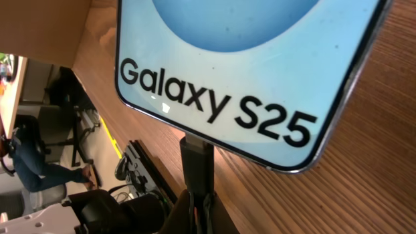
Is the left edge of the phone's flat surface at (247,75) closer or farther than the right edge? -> farther
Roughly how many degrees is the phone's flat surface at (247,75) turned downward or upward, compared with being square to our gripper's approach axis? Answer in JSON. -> {"direction": "up", "degrees": 11}
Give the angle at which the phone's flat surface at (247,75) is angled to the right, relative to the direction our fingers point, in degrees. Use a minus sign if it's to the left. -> -29
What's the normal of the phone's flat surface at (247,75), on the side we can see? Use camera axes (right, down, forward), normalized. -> x=-0.45, y=0.19, z=-0.87
